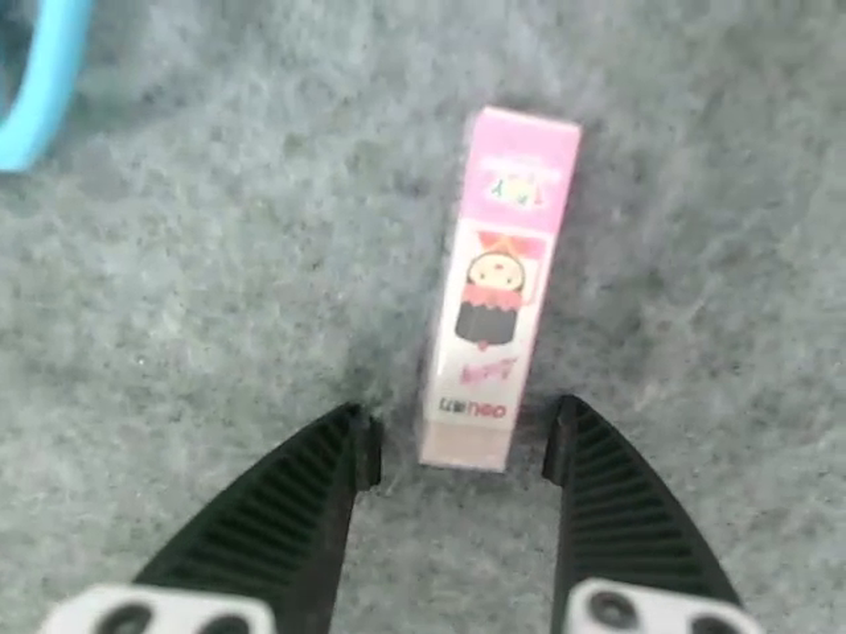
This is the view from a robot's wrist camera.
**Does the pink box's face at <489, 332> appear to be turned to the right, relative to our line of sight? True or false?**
True.

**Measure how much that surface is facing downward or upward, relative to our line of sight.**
19 degrees down.

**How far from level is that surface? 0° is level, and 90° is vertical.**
1 degree.

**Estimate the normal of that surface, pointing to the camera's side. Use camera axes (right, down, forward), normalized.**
(0.08, 0.30, -0.95)

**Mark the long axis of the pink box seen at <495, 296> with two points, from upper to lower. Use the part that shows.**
<535, 115> and <457, 470>

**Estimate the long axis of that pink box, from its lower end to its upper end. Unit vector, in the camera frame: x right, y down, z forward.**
(0.18, -0.94, -0.28)

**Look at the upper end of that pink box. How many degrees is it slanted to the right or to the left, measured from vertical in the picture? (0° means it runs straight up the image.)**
12 degrees right.

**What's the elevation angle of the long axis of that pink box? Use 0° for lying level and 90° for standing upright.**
1 degree.

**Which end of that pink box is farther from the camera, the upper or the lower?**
Lower.

